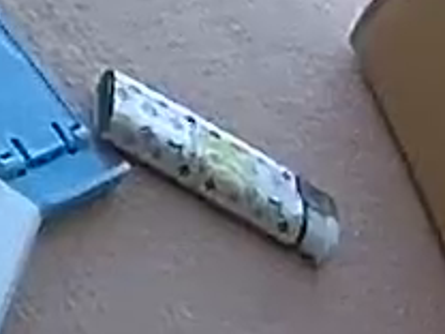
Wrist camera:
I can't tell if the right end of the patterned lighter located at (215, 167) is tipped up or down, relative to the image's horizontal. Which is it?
Down

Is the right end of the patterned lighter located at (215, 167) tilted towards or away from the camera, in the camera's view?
Away from the camera

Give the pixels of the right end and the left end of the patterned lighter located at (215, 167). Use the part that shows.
(337, 244) and (91, 93)

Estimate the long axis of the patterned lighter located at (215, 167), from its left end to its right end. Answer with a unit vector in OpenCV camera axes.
[0.81, 0.44, 0.39]

